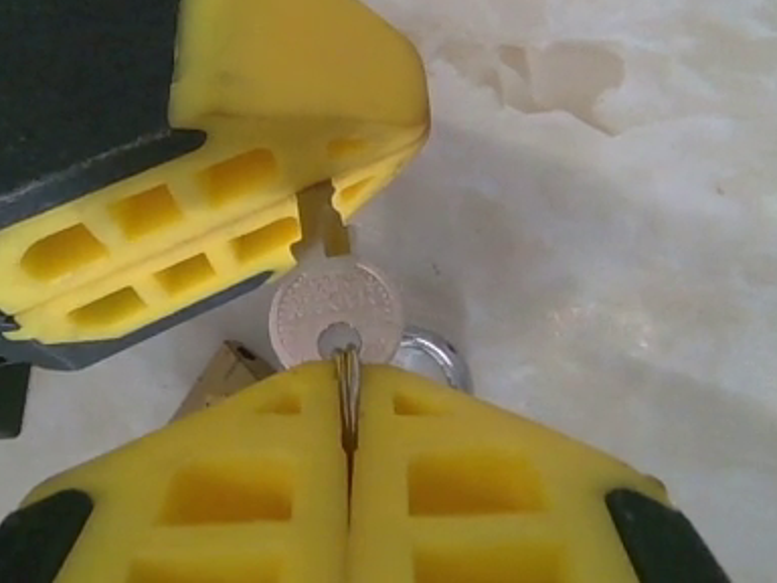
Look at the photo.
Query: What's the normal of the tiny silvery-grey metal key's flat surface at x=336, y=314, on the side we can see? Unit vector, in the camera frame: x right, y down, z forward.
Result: x=-0.01, y=-0.11, z=-0.99
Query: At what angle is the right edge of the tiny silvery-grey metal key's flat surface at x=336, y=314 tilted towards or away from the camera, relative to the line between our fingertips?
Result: 4° towards.
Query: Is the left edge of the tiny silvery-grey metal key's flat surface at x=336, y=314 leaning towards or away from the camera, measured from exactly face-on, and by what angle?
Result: 4° away.
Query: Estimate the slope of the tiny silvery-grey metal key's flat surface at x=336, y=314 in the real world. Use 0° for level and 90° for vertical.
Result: 20°.
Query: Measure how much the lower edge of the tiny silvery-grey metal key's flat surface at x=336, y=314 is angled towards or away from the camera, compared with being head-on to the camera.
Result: 5° towards.
